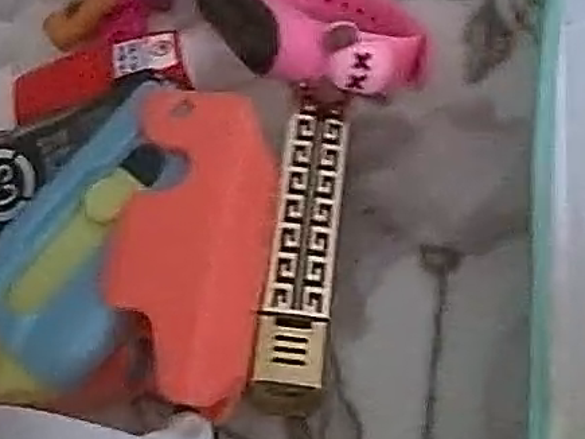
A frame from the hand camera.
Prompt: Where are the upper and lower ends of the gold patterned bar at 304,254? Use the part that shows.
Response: 326,96 and 285,414

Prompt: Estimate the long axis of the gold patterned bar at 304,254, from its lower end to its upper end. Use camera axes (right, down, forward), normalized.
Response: [0.12, -0.87, 0.47]

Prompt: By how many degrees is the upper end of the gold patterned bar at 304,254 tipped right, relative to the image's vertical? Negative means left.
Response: 7

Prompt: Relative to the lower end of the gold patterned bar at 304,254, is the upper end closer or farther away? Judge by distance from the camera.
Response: farther away

